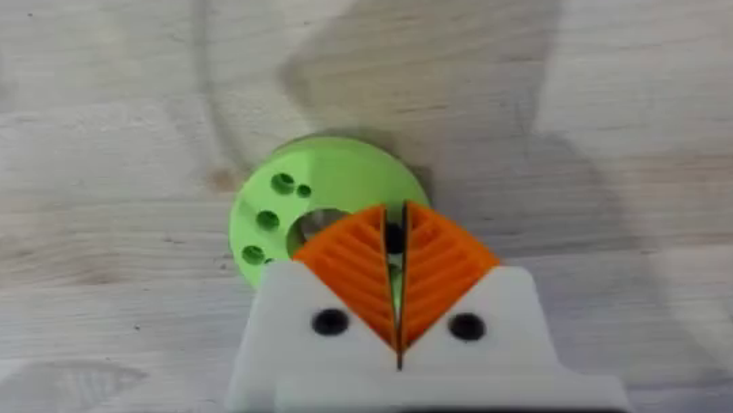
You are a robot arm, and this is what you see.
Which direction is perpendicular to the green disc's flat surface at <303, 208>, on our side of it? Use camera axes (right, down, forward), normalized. (-0.17, 0.31, -0.93)
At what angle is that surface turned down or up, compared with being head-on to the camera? 19° down
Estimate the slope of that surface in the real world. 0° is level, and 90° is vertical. 9°
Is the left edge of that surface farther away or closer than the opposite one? farther away
